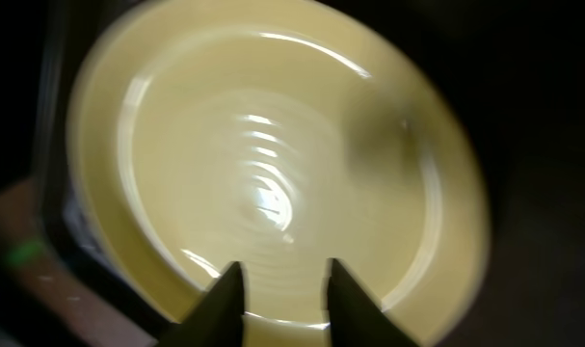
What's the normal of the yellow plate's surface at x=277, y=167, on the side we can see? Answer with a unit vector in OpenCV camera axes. (-0.28, 0.40, -0.87)
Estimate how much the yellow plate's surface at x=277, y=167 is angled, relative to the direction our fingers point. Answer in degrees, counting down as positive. 0
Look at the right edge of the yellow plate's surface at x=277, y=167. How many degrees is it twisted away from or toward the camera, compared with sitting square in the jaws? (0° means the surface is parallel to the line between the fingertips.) toward by 18°
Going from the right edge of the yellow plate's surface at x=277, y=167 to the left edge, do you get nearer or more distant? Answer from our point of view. more distant
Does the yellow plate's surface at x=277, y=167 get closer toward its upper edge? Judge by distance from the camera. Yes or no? yes
